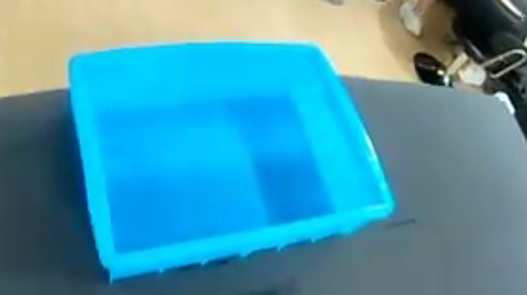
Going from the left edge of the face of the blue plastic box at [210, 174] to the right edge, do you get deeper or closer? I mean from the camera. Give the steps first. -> Normal (right, down, forward): x=0.36, y=-0.49, z=-0.80
Result: deeper
